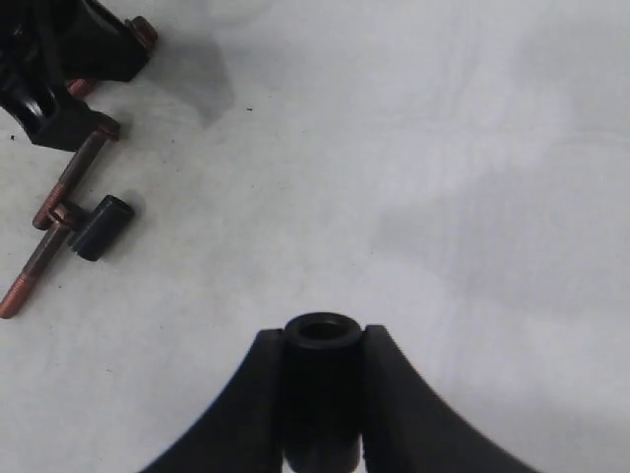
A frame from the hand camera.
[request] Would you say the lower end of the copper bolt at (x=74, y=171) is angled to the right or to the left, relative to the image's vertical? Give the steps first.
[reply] Ends: lower (x=33, y=227); upper (x=113, y=119)
Result: left
